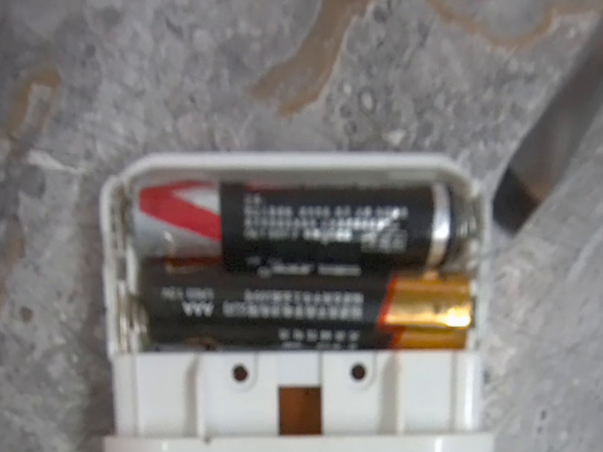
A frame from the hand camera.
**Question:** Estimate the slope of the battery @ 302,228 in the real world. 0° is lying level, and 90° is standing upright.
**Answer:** 8 degrees

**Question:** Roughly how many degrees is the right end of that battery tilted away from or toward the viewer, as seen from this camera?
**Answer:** 1 degree away

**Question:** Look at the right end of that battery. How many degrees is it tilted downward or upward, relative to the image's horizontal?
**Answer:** 2 degrees down

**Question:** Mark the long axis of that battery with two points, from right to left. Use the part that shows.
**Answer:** 472,233 and 132,223

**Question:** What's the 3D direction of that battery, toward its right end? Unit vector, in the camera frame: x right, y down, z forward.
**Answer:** (1.00, 0.03, 0.01)

